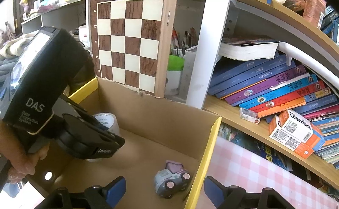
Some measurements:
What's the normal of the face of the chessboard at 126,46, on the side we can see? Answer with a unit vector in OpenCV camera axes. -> x=-0.41, y=0.49, z=-0.77
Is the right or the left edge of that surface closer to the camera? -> right
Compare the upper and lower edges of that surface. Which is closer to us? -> upper
